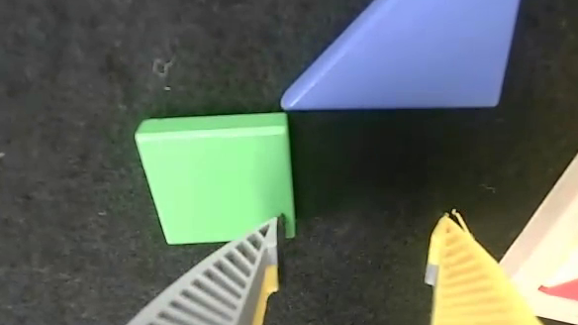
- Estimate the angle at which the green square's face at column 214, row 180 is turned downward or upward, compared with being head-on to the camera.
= Down by 39°.
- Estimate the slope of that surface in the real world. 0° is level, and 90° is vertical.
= 2°.
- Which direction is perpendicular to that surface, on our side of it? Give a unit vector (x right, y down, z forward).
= [-0.04, 0.58, -0.81]
